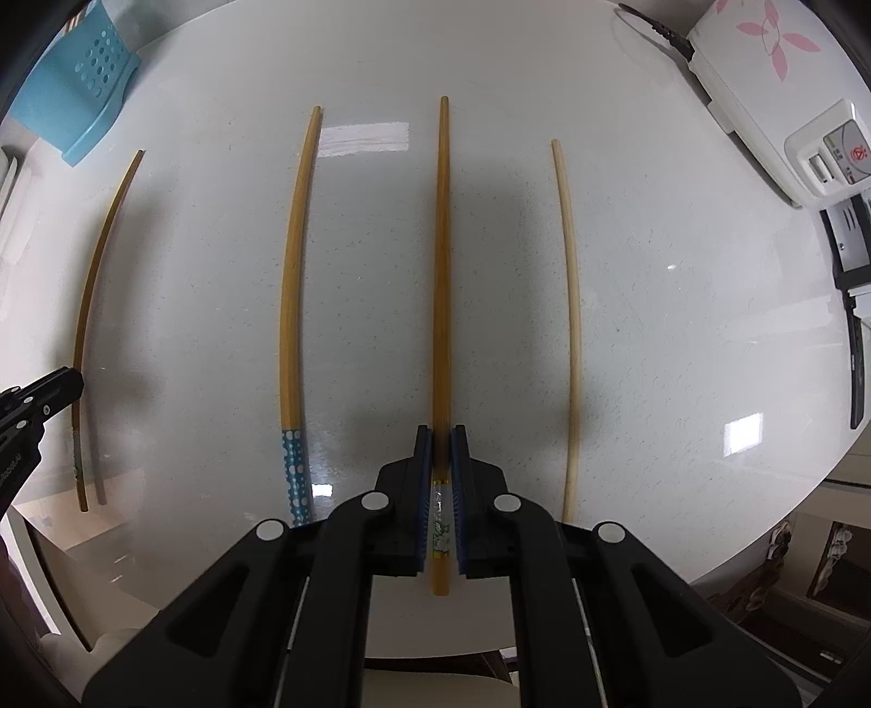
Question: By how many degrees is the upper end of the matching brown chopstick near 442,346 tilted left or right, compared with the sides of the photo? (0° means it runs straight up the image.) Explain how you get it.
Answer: Ends: upper 443,96; lower 441,596
Result: 0°

